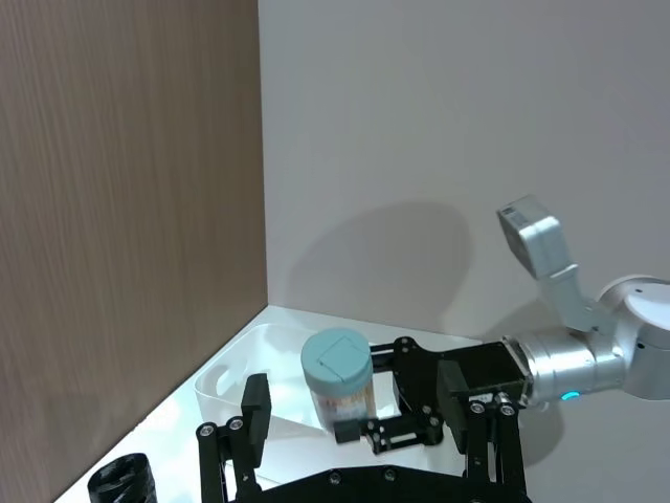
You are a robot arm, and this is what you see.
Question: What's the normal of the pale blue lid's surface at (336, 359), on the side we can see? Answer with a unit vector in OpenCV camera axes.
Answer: (-0.09, -0.80, -0.60)

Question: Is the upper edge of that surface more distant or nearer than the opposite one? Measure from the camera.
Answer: More distant.

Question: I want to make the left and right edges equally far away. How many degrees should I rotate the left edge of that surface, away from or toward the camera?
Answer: Turn it 7° toward the camera.

